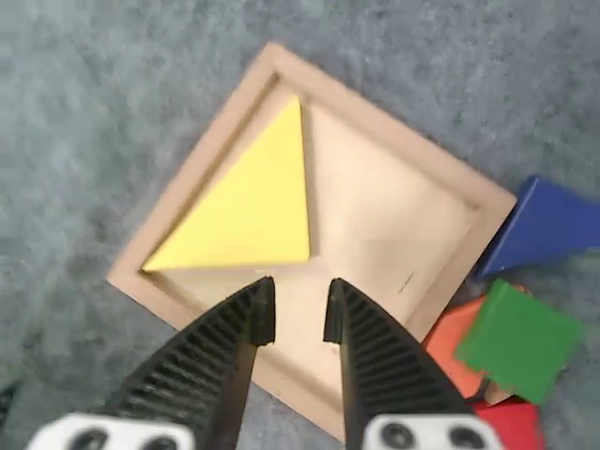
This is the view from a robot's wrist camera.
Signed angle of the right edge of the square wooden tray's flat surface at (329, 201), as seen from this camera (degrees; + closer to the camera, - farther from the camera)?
1

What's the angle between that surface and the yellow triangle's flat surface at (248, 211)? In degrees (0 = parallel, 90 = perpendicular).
2°

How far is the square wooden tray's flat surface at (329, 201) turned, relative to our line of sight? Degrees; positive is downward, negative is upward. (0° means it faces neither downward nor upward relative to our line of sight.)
-3

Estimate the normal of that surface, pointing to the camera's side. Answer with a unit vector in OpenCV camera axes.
[-0.08, 0.00, -1.00]

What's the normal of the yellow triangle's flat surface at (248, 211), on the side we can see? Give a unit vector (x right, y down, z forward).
[-0.11, -0.02, -0.99]

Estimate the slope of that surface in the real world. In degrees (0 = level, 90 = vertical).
4°

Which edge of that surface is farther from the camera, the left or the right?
left

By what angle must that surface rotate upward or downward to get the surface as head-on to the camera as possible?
turn it down by 3°

